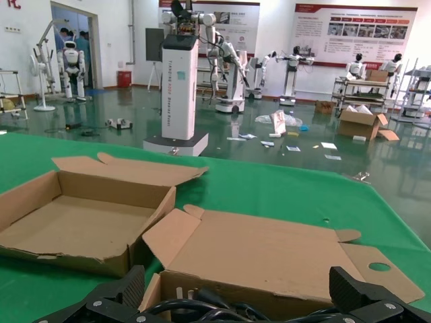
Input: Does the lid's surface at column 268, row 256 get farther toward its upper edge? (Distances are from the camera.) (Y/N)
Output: Y
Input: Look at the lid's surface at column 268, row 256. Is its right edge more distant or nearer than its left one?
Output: more distant
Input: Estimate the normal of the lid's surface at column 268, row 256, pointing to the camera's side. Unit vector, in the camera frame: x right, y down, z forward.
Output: (0.10, -0.98, -0.16)
